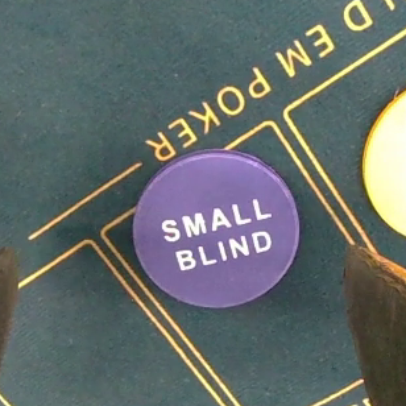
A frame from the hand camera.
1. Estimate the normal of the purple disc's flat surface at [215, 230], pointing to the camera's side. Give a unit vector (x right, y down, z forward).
[0.01, 0.32, -0.95]
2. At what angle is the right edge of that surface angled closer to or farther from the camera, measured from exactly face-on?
Farther by 2 deg
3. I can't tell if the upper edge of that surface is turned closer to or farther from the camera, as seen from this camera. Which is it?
Closer
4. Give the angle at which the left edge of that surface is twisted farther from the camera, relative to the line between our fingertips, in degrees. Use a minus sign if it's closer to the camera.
1
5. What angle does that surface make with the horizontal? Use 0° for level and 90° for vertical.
0 deg
